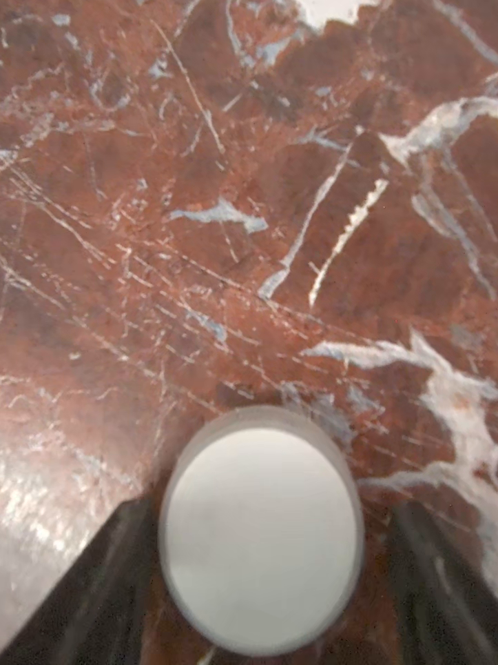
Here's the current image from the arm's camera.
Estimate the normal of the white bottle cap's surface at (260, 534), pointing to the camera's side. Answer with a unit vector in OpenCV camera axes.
x=-0.04, y=0.01, z=-1.00

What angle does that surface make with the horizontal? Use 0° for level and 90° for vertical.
1°

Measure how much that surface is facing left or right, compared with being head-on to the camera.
Left by 1°

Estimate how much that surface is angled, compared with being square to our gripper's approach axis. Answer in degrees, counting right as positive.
0

